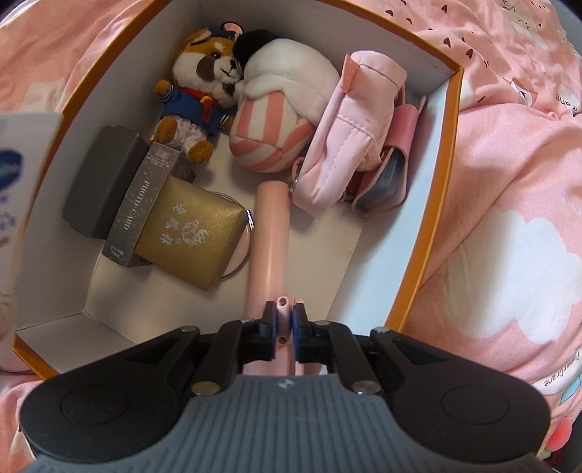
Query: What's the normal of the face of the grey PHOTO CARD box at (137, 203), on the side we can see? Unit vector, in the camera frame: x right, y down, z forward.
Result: (0.21, -0.02, -0.98)
